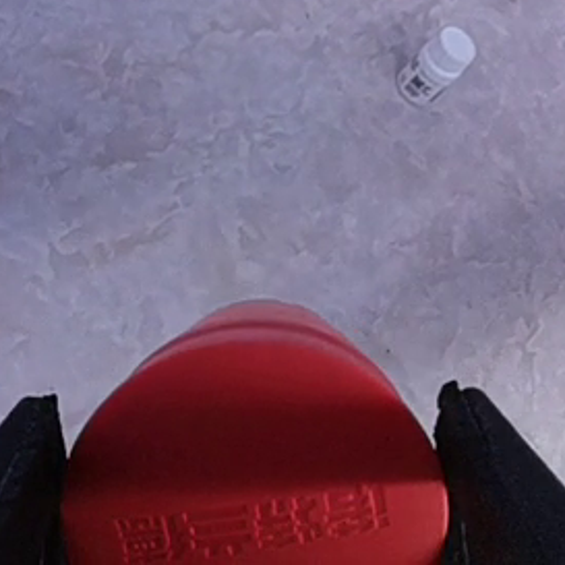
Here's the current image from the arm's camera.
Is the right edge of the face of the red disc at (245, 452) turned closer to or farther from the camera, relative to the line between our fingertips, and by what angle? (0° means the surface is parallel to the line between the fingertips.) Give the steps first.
Normal (right, down, forward): (0.04, -0.14, -0.99)
Line between the fingertips: (1.00, -0.03, 0.04)
Result: 0°.

